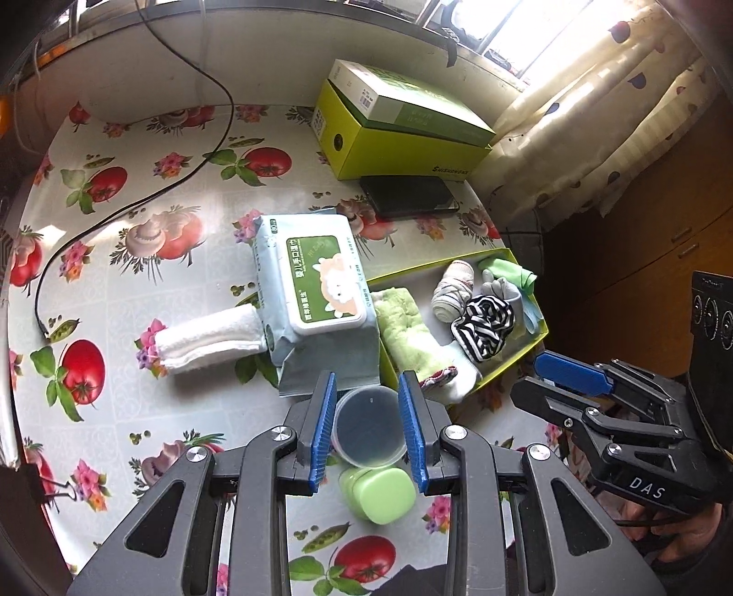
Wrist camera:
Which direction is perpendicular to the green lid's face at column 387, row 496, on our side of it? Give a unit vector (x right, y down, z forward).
[0.36, -0.38, -0.85]
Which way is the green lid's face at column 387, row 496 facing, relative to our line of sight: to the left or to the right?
right
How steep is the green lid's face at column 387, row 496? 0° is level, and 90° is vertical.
1°
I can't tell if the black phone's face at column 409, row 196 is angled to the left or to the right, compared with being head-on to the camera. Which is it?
right
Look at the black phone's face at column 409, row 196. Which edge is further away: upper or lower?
upper
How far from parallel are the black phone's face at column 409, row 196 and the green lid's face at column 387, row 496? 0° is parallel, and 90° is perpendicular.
1°
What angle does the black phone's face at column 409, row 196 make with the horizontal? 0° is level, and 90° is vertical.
1°
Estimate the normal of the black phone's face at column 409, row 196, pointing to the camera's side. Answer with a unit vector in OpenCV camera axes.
[0.35, -0.37, -0.86]
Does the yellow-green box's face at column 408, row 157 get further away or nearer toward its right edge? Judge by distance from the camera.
further away
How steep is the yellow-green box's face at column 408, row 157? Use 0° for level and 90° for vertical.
90°
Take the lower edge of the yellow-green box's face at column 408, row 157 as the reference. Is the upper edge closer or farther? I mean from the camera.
closer
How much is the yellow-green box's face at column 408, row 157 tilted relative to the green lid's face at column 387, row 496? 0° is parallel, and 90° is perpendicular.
89°
